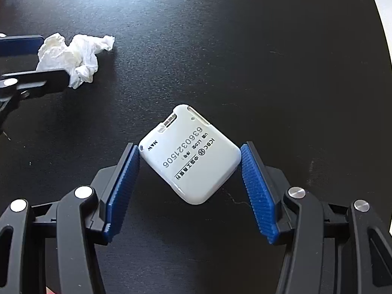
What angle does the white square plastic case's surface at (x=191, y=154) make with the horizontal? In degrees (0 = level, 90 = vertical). 4°
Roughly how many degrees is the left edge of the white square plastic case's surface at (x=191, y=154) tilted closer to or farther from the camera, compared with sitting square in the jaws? 3° farther from the camera
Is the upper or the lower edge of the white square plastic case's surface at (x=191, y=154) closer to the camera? the lower edge
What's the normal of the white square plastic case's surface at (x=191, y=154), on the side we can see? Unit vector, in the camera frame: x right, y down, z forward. x=-0.02, y=-0.19, z=-0.98
